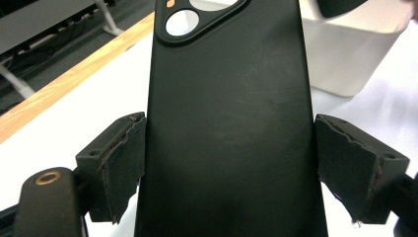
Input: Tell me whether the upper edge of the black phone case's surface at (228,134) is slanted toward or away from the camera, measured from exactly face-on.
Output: away from the camera
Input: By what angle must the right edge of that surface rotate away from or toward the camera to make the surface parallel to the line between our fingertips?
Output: turn it away from the camera by 1°
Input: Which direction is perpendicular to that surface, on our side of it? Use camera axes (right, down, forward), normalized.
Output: [-0.02, -0.31, -0.95]
